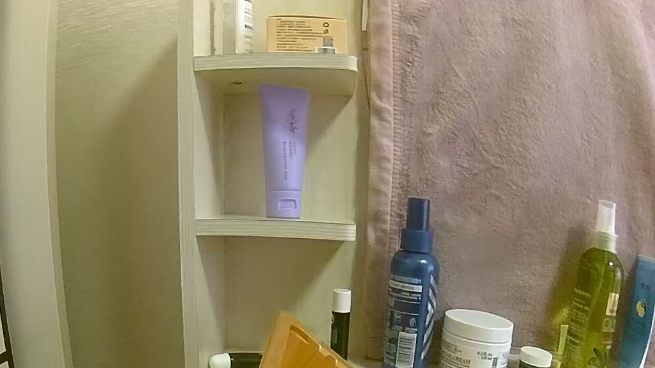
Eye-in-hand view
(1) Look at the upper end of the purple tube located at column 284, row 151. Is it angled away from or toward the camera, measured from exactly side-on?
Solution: away from the camera
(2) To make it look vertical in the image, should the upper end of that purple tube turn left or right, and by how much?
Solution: turn it left by 1°
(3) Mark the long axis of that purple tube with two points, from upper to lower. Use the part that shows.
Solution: column 285, row 84 and column 283, row 219
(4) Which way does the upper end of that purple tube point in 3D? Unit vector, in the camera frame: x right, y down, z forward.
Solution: (0.04, -1.00, 0.09)
